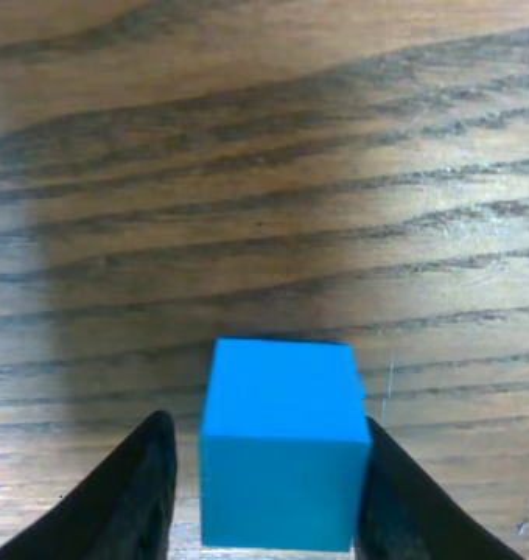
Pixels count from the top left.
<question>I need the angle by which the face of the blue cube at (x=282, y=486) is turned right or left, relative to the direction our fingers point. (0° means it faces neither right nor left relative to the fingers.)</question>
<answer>2 degrees right</answer>
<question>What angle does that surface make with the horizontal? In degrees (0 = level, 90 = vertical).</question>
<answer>5 degrees</answer>
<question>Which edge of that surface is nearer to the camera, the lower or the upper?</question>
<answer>Upper</answer>
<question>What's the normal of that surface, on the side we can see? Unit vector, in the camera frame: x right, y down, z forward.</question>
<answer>(-0.03, 0.35, -0.94)</answer>
